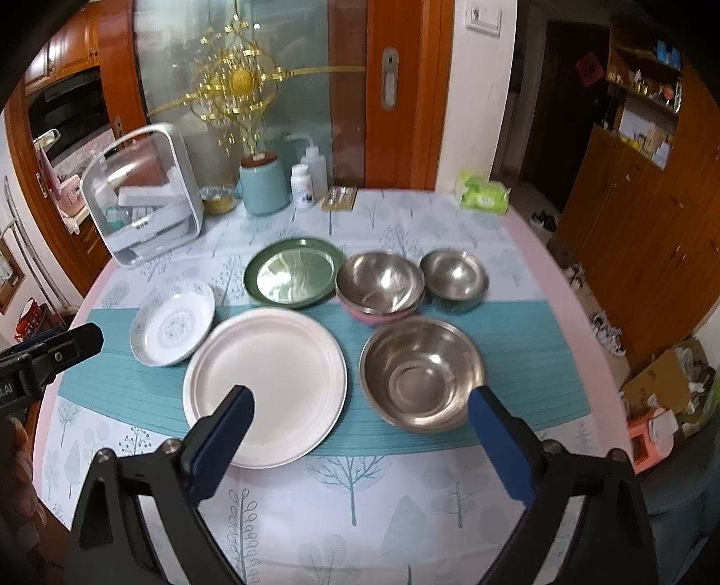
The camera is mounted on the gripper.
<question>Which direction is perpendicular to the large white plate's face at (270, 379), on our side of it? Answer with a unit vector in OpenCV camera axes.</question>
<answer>x=0.00, y=-0.69, z=-0.72</answer>
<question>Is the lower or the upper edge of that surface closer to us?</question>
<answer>the lower edge</answer>
